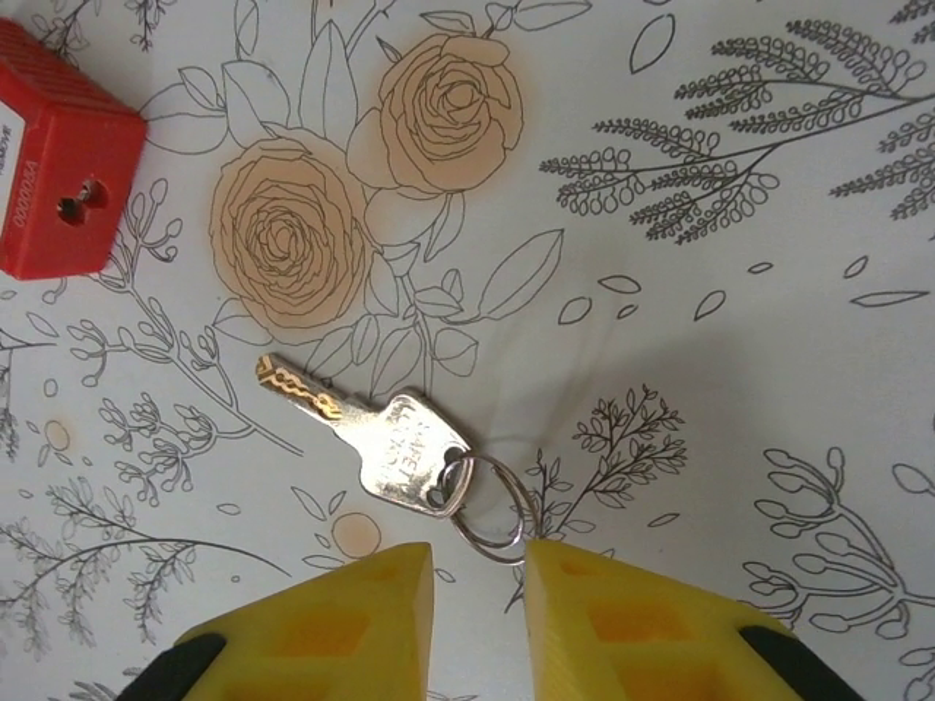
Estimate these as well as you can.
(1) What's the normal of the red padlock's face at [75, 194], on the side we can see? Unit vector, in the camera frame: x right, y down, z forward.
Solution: x=0.79, y=0.58, z=-0.20
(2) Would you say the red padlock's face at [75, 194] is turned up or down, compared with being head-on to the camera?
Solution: Down.
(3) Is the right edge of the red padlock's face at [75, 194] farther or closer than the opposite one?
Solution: Farther.
